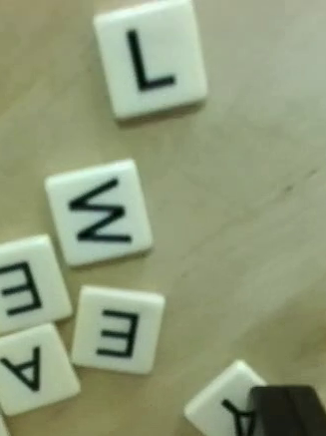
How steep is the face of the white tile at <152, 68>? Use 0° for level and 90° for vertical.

1°.

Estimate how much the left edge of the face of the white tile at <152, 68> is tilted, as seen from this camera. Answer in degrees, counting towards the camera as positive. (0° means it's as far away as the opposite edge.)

3

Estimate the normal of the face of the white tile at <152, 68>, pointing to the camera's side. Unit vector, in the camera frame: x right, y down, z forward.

x=0.07, y=0.25, z=-0.97

